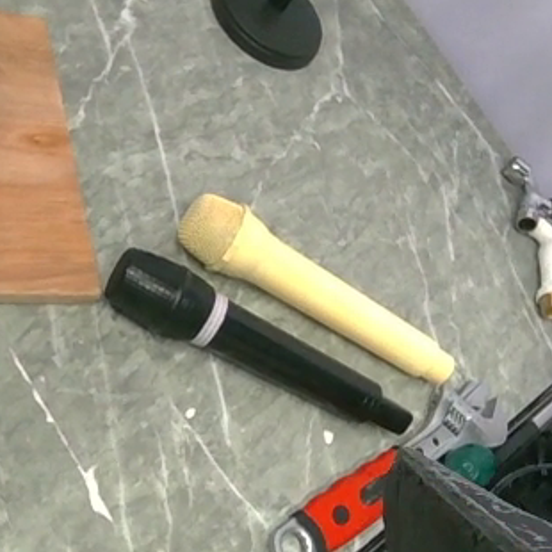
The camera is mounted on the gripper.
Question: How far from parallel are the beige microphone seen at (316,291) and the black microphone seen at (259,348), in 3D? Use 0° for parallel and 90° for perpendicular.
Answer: 2°

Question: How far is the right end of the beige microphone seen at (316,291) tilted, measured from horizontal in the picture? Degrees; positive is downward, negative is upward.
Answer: 32

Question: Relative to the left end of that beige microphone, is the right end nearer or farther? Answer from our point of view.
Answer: Farther

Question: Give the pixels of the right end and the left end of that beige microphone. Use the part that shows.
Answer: (450,376) and (187,210)

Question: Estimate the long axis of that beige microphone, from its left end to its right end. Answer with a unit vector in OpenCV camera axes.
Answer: [0.78, 0.49, 0.39]

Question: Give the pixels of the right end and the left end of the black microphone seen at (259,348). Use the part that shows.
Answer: (408,427) and (113,270)

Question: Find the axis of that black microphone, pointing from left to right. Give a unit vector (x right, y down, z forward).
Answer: [0.79, 0.46, 0.41]

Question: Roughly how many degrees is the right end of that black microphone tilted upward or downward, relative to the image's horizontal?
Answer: 28° downward

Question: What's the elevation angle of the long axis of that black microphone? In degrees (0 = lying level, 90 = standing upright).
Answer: 3°

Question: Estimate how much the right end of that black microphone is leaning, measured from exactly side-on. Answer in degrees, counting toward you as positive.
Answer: -27

